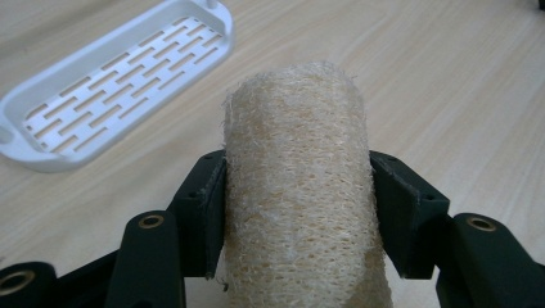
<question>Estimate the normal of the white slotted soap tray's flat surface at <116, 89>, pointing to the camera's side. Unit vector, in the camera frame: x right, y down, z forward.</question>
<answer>(0.02, -0.45, -0.90)</answer>
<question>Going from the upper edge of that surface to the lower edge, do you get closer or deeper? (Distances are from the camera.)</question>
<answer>Closer</answer>
